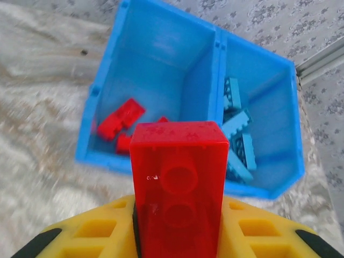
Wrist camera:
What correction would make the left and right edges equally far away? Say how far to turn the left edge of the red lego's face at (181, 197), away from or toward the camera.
Turn it 6° away from the camera
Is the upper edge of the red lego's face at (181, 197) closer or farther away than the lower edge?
Closer
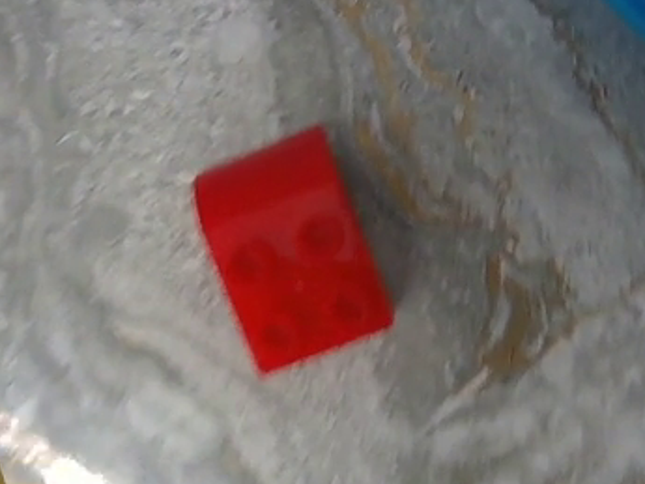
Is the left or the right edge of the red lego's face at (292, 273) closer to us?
Right
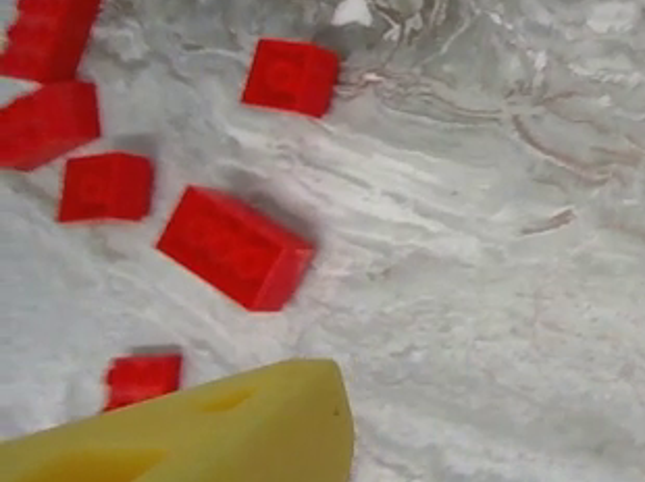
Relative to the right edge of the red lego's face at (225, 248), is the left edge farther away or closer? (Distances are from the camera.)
Farther away
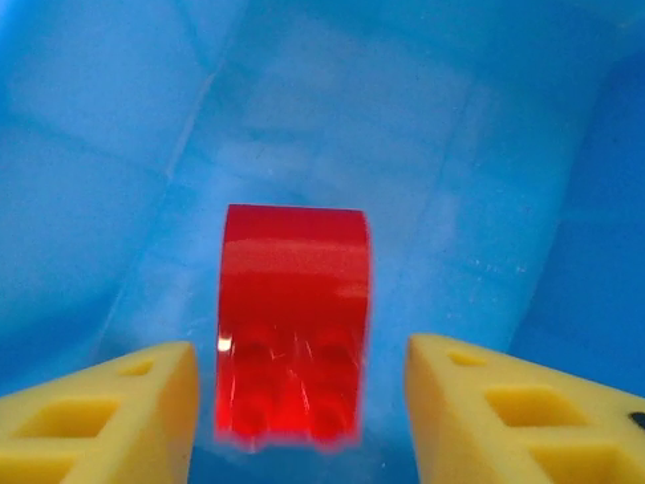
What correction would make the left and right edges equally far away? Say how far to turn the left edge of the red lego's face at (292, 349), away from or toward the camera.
Turn it 4° toward the camera
